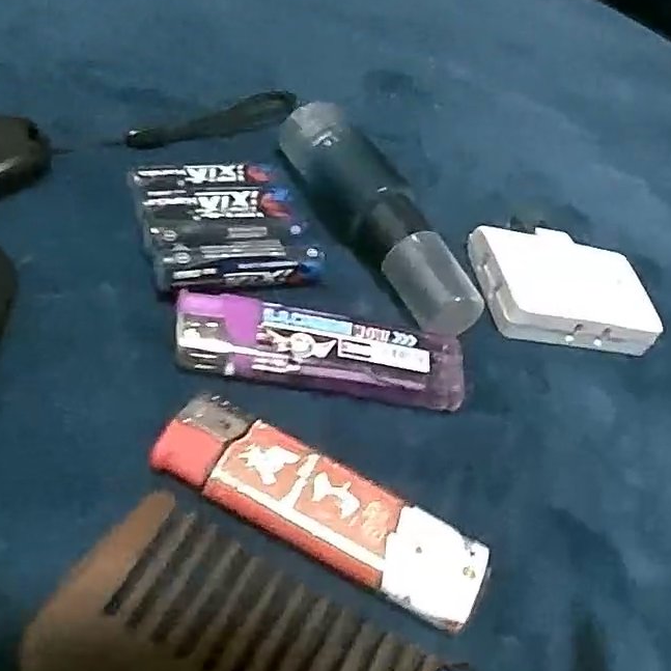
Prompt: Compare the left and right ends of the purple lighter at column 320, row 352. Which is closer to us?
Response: the left end

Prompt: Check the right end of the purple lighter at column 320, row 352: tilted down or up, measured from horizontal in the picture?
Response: down

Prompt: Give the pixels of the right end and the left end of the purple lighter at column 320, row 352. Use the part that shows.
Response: column 466, row 387 and column 172, row 324

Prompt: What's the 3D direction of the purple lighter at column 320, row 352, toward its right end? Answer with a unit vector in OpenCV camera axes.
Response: [0.95, 0.20, 0.22]

